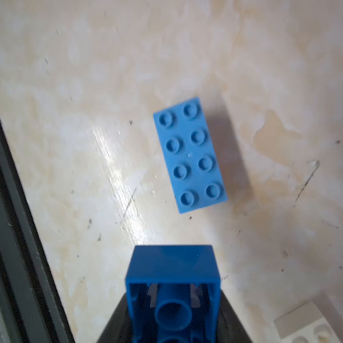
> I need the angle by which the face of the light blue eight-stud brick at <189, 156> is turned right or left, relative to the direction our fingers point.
9 degrees left
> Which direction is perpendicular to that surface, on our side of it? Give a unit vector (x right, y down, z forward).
x=-0.16, y=-0.05, z=-0.99
